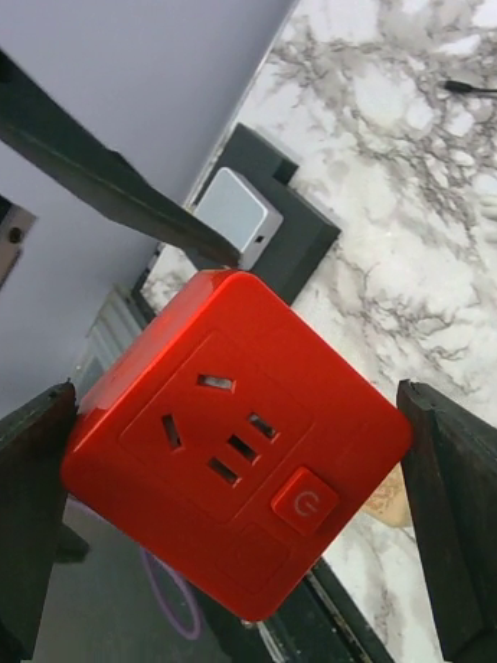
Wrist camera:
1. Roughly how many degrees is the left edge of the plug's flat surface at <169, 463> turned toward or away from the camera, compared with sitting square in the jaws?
toward the camera by 11 deg
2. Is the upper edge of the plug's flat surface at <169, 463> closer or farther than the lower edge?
closer
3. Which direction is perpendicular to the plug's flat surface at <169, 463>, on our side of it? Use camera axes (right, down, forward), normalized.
[0.14, 0.09, -0.99]
